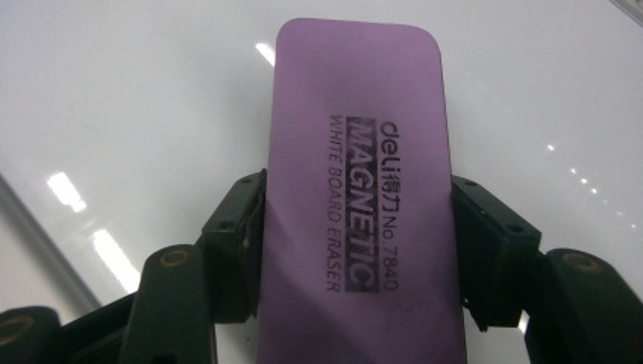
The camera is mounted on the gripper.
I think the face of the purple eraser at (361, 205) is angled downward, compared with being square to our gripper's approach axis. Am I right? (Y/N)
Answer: N
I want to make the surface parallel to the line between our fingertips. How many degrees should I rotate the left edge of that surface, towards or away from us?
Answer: turn it 3° away from us
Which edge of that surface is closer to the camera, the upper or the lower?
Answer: the lower edge
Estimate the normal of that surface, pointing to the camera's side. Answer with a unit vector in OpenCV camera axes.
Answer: (0.07, -0.22, -0.97)
